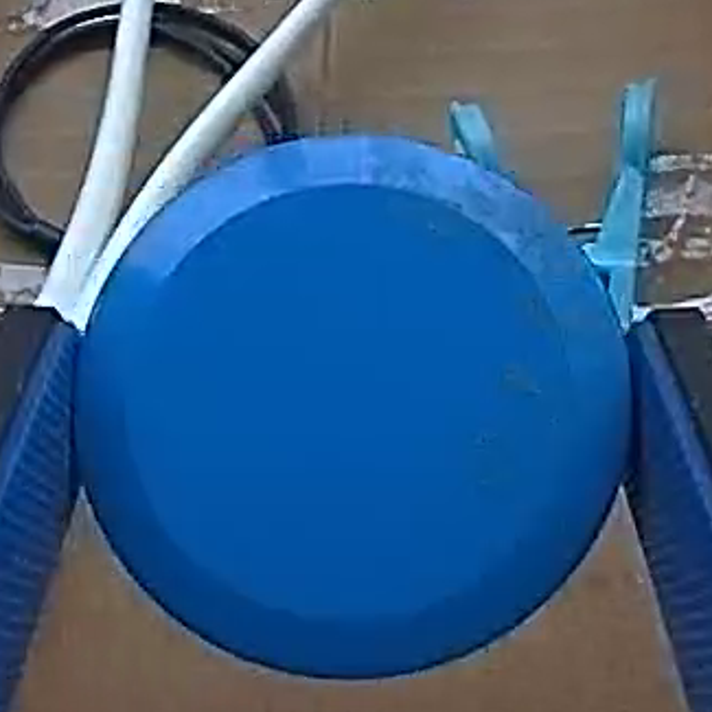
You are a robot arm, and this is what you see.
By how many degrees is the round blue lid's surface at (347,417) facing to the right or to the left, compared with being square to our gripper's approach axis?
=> 7° to the left
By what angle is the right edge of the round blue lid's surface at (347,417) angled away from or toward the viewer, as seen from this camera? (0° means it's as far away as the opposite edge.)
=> 6° toward the viewer
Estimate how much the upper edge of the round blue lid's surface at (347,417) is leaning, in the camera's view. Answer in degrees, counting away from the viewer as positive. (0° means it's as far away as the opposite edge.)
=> 2
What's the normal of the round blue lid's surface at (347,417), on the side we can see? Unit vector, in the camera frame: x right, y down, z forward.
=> [-0.09, -0.08, -0.99]
